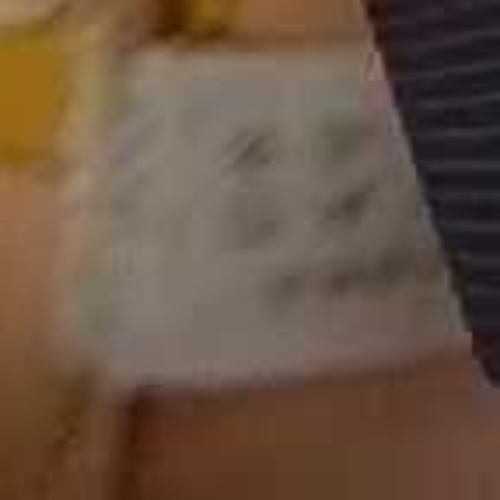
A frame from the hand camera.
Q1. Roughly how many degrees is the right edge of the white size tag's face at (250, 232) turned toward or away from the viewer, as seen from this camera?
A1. Toward the viewer by 4 degrees.

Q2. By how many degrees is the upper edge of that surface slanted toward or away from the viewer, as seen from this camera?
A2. 0 degrees.

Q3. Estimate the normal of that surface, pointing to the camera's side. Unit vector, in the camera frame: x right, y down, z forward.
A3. [-0.08, 0.01, -1.00]

